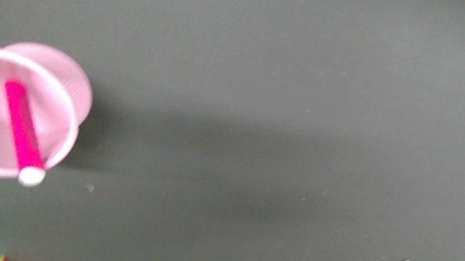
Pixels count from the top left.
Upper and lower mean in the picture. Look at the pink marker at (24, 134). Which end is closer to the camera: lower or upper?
Lower
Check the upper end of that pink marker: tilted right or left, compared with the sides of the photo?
Left
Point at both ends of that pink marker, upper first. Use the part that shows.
(14, 80) and (33, 186)
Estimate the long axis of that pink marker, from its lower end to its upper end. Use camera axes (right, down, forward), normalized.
x=-0.35, y=-0.70, z=0.62
